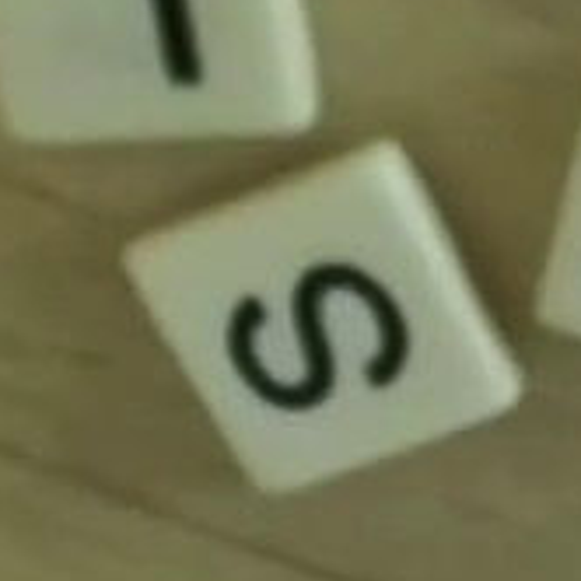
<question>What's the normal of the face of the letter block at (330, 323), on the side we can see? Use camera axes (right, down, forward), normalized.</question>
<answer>[-0.23, 0.38, -0.89]</answer>
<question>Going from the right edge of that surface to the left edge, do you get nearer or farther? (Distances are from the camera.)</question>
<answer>farther</answer>
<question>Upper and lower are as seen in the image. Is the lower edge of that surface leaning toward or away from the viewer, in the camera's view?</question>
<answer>away</answer>
